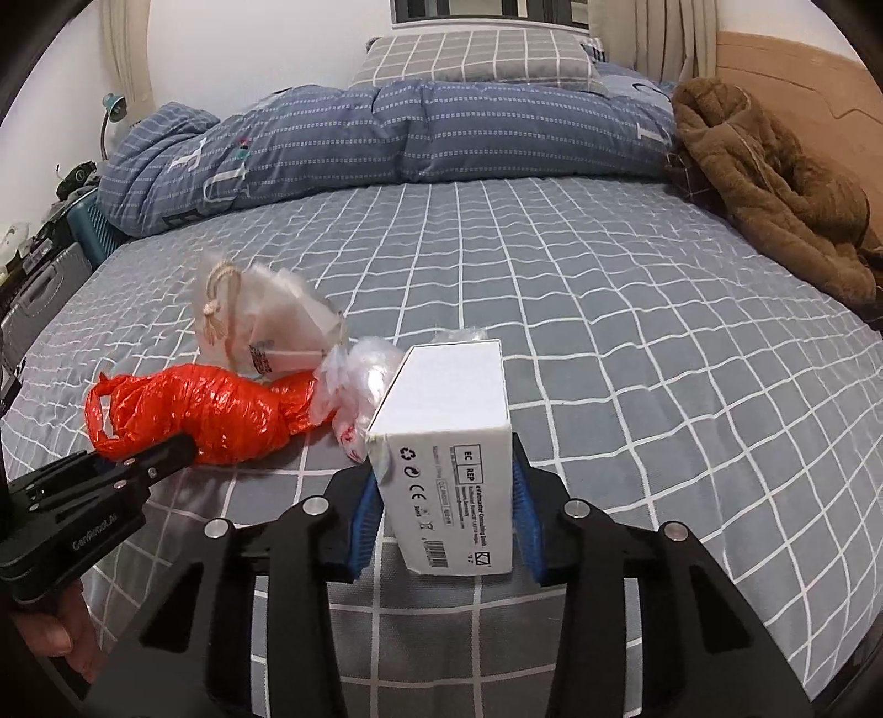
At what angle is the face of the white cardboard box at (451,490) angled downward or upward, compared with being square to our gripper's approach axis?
6° downward.

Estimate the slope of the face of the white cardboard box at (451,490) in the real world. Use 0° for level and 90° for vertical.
67°.

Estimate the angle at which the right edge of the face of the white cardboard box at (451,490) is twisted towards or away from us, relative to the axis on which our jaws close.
2° towards us.

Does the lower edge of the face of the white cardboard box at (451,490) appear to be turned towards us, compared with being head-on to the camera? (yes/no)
No.

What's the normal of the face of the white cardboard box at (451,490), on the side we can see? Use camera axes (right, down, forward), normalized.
x=-0.06, y=0.35, z=-0.93

